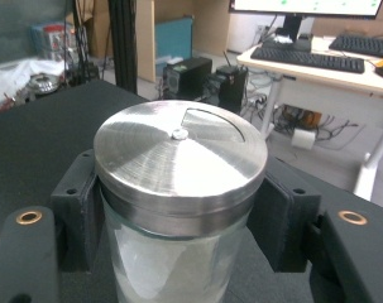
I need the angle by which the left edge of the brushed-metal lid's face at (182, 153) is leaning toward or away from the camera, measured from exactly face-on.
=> 5 degrees toward
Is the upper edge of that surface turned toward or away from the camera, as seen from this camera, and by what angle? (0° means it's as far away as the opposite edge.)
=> 53 degrees away
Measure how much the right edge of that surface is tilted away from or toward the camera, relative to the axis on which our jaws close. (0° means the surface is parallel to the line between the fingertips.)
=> 2 degrees toward
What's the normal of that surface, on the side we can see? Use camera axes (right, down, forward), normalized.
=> (0.07, -0.80, -0.60)
